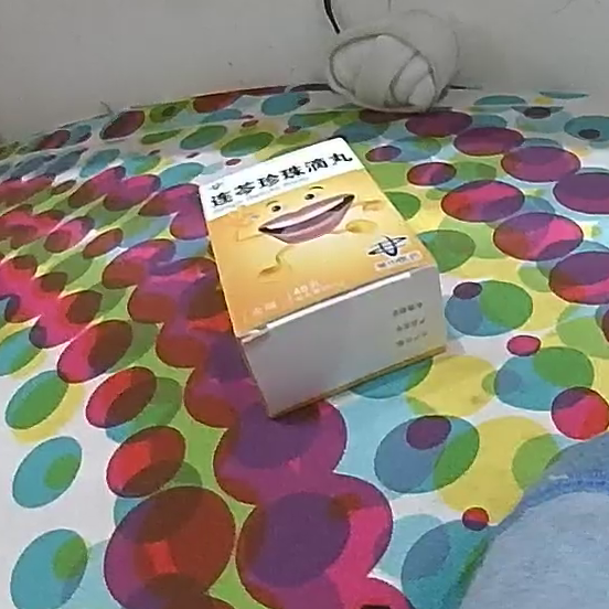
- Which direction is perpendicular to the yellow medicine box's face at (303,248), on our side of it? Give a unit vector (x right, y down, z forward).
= [-0.24, -0.76, -0.61]
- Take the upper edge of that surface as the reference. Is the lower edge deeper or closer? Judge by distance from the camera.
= closer
